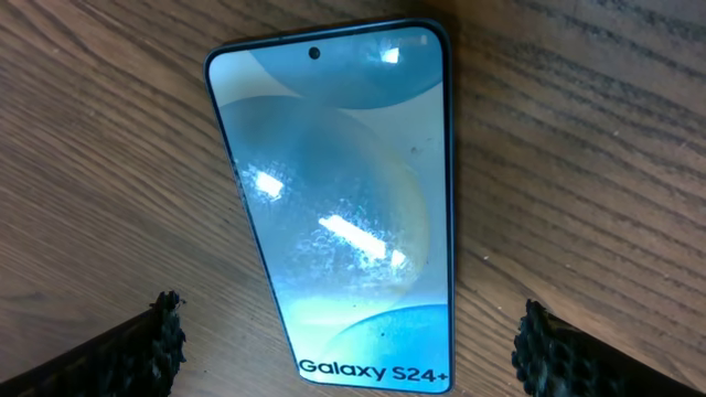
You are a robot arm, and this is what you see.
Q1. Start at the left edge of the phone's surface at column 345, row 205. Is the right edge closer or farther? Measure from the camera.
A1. Closer.

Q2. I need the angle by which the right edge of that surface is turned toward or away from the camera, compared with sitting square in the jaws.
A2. Toward by 10 degrees.

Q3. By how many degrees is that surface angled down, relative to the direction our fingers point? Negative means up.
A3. 3

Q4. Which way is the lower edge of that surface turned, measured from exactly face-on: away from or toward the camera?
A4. Away.

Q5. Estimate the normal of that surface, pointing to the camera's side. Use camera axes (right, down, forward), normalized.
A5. x=-0.19, y=0.47, z=-0.86

